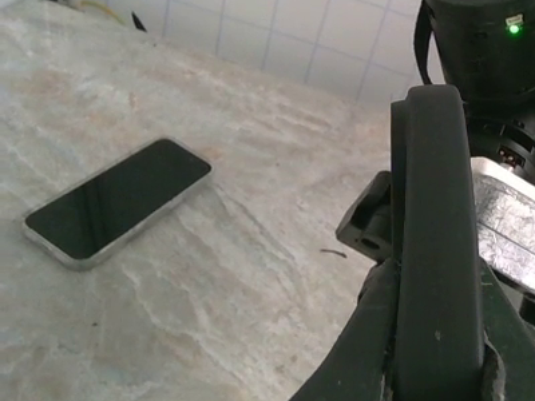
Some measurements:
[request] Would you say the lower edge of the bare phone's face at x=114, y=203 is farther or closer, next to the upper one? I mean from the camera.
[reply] Closer.
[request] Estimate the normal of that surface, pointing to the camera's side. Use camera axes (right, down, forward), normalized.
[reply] x=0.11, y=-0.66, z=-0.74
